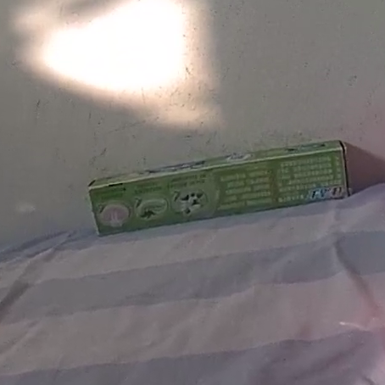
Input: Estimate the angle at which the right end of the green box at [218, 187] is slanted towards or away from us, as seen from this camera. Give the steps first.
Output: Ends: right [346, 169]; left [91, 209]
Axis, left to right (right, down, forward): x=0.98, y=-0.15, z=-0.16
Result: Towards by 7°.
